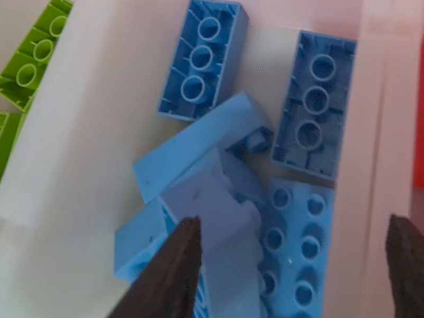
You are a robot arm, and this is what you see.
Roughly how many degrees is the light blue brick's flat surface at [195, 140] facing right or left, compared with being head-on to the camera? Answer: Left by 24 degrees.
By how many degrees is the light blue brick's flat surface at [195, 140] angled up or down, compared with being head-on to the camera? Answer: Up by 8 degrees.
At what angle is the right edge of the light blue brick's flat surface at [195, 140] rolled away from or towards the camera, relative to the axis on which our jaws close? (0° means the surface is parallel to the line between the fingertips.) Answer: Towards the camera by 10 degrees.
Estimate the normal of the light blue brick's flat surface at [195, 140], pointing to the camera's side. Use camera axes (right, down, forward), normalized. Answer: [-0.36, -0.08, -0.93]
